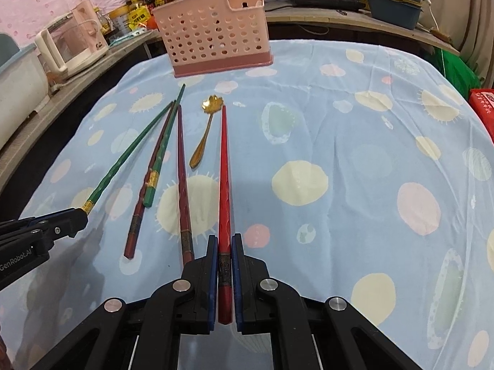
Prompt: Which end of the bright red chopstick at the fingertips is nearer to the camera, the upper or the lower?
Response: Lower

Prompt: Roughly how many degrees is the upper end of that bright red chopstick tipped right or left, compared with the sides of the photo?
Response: 0°

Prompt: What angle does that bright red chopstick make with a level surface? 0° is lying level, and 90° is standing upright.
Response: 12°

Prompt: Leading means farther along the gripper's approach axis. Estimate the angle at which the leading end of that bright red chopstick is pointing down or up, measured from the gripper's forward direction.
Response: Up by 25°

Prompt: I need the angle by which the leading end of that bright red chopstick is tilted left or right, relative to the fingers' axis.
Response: Left by 1°

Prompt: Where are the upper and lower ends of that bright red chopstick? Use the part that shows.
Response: <223, 105> and <225, 324>

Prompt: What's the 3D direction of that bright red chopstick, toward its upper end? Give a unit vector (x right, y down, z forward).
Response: (-0.08, -0.63, 0.77)

